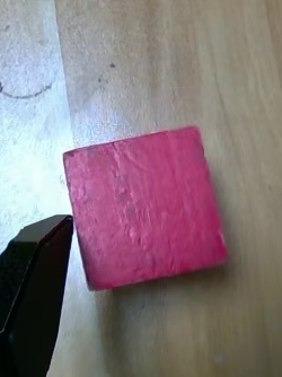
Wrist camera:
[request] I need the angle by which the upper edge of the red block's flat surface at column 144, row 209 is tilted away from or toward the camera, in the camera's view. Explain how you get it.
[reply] Normal (right, down, forward): [-0.05, -0.17, -0.98]
Result: 7° away.
